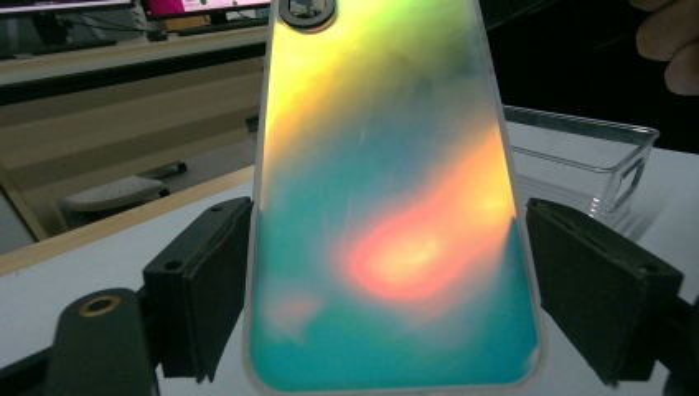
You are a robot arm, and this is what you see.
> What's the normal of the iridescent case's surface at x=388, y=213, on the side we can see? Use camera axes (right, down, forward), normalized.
[-0.04, -0.26, -0.96]
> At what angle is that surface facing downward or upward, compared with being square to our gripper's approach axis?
33 degrees upward.
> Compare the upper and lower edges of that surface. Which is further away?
The upper edge.
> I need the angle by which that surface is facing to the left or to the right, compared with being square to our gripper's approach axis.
3 degrees to the left.
